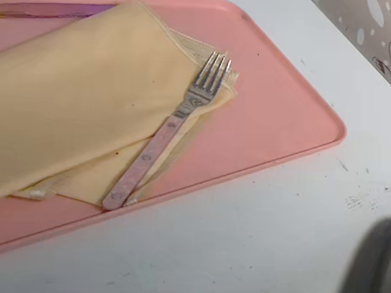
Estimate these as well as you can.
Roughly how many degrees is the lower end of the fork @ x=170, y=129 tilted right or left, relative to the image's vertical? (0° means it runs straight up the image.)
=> Left by 39°.
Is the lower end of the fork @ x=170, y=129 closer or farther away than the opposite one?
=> Closer.
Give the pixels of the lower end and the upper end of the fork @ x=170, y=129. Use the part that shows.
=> x=105, y=209 and x=228, y=57
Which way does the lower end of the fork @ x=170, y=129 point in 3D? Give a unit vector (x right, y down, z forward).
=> x=-0.38, y=0.60, z=-0.70
